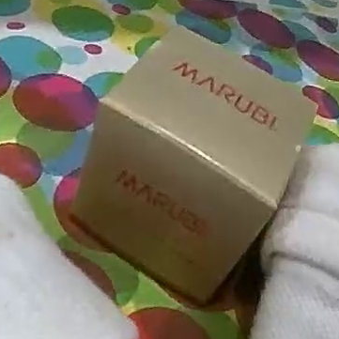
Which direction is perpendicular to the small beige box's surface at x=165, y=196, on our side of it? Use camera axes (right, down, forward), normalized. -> (-0.42, 0.52, -0.75)
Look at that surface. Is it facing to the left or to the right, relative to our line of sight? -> to the left
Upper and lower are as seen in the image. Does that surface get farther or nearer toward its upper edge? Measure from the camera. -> nearer
